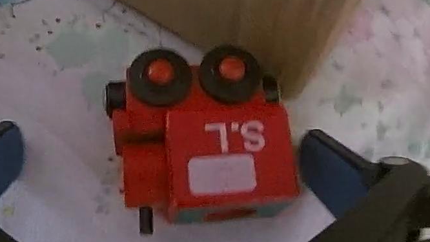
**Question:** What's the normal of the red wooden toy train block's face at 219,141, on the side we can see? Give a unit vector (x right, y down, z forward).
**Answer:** (0.14, -0.37, -0.92)

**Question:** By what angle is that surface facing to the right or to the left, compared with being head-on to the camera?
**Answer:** 9° right

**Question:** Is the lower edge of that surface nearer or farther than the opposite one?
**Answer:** nearer

